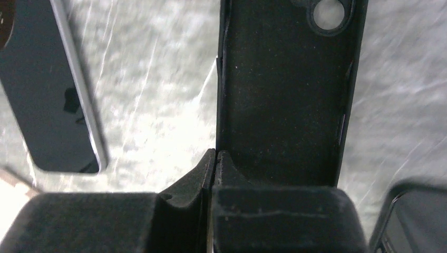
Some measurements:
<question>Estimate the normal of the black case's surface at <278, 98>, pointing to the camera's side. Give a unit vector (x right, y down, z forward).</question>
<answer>[-0.19, 0.28, -0.94]</answer>
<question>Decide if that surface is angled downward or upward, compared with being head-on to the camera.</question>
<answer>Down.</answer>
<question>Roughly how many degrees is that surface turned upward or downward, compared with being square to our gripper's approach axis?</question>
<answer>34° up.</answer>
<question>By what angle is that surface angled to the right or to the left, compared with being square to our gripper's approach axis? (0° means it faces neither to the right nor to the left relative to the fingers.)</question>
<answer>11° left.</answer>
